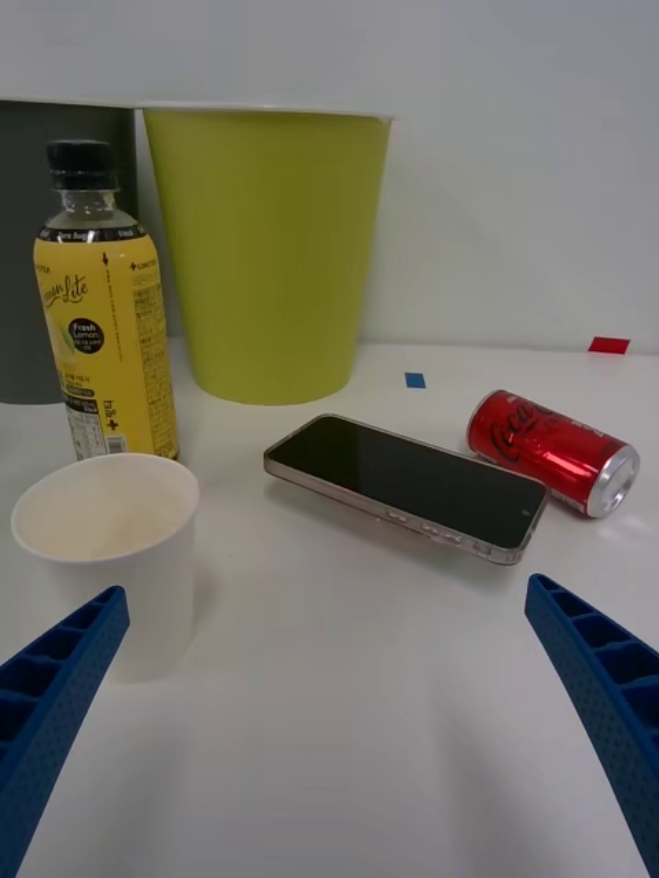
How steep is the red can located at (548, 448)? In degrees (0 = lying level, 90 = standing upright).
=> 4 degrees.
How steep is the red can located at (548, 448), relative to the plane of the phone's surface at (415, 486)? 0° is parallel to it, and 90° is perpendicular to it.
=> 5 degrees.
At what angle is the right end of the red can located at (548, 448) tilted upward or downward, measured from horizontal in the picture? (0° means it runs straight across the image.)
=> 31 degrees downward.
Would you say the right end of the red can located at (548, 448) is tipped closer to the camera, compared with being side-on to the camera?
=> Yes.
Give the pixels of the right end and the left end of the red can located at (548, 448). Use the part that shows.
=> (625, 495) and (478, 406)
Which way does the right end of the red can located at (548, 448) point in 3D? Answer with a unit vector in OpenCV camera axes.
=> [0.57, 0.49, -0.66]
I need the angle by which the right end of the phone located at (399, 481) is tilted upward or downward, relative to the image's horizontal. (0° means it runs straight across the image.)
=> 22 degrees downward.
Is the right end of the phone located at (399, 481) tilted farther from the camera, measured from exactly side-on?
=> No.
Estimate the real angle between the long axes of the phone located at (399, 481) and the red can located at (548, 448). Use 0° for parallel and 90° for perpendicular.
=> 20 degrees.
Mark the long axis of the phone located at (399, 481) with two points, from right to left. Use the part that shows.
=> (534, 534) and (273, 431)
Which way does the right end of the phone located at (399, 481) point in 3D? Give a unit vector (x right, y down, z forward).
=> [0.81, 0.31, -0.49]
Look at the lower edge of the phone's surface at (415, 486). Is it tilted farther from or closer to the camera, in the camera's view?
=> Closer to the camera.
